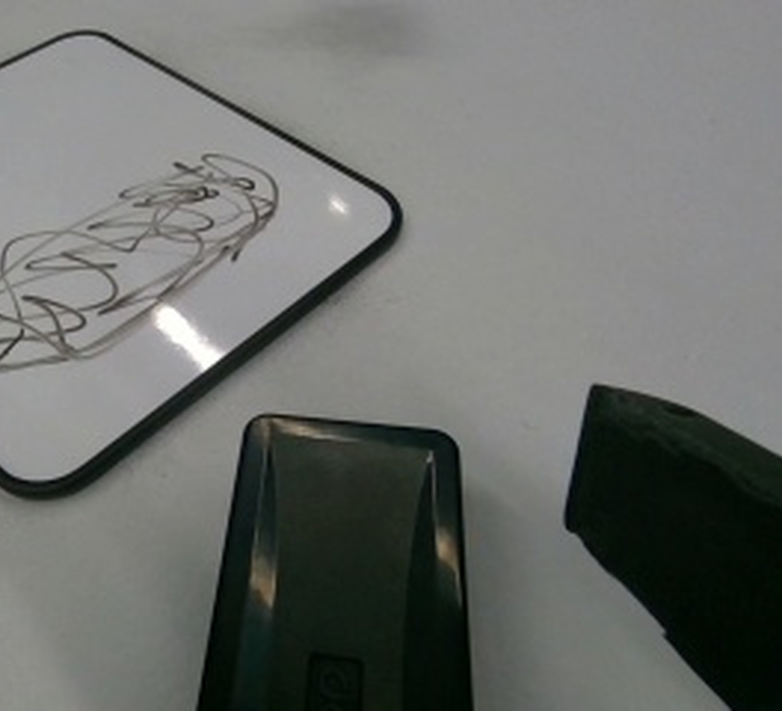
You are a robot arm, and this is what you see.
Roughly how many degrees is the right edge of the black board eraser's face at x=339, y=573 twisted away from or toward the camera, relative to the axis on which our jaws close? 5 deg toward the camera.
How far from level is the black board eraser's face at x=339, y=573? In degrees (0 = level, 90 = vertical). 1 deg.
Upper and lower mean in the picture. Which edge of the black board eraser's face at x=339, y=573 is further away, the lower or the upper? The upper edge.
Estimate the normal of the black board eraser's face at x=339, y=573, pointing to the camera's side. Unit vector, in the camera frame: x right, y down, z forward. x=0.14, y=-0.57, z=-0.81
